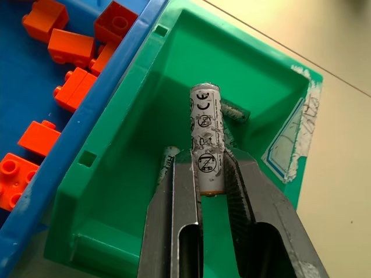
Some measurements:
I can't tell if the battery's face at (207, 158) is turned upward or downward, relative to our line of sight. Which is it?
Up
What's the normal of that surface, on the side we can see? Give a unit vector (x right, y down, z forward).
(-0.14, -0.55, -0.82)
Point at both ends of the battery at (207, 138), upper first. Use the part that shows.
(203, 83) and (211, 194)
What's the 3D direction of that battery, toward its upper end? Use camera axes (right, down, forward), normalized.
(-0.01, -0.85, 0.52)
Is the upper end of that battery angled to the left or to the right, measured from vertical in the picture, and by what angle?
4 deg left
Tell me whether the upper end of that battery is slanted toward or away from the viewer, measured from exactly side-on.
Away
